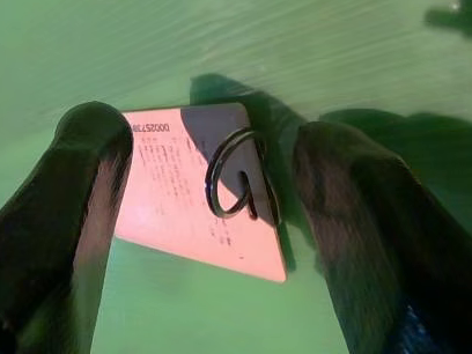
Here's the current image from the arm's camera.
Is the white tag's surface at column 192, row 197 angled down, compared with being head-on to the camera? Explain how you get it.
Normal (right, down, forward): x=-0.60, y=0.38, z=-0.71
Result: yes
